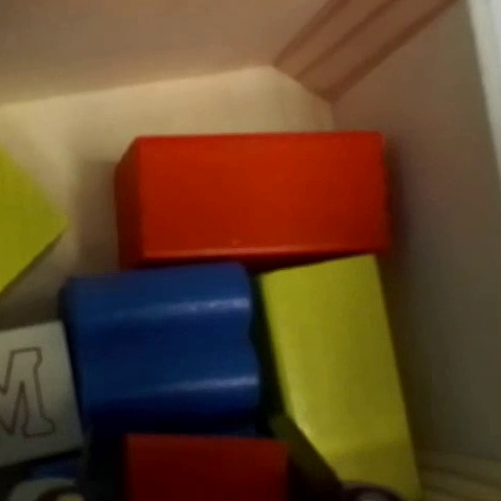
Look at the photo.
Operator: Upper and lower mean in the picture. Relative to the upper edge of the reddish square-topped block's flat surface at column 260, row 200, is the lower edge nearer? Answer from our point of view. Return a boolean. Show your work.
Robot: Normal (right, down, forward): (0.33, -0.16, -0.93)
Result: True
